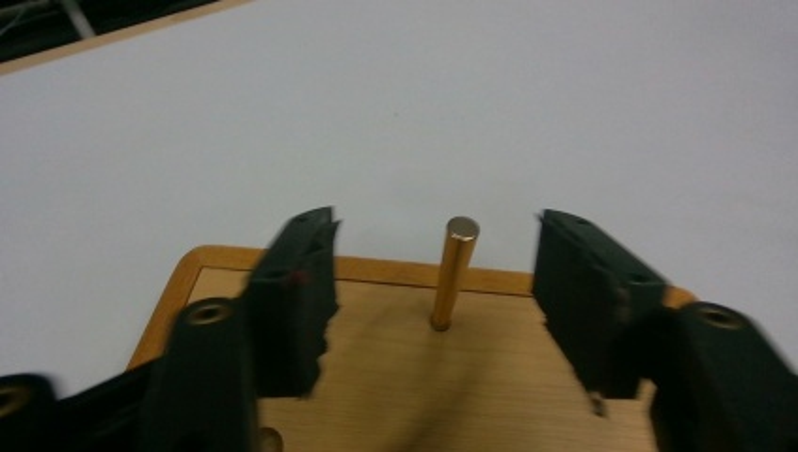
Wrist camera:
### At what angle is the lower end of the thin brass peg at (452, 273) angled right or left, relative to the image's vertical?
15° left

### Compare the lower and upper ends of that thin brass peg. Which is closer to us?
upper

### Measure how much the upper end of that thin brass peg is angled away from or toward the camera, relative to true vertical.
6° away

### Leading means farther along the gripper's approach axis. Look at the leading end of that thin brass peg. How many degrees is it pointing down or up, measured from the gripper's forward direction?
62° down

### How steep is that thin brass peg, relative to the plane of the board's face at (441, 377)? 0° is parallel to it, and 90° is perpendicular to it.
83°

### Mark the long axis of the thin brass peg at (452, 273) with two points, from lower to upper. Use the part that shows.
(437, 330) and (466, 217)

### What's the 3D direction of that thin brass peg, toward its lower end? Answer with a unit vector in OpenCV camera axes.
[-0.07, 0.70, 0.71]

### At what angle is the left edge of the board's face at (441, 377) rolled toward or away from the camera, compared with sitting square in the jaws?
3° toward

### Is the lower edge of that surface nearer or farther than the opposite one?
nearer

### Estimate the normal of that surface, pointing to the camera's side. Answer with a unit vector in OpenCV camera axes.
[0.05, -0.61, -0.79]

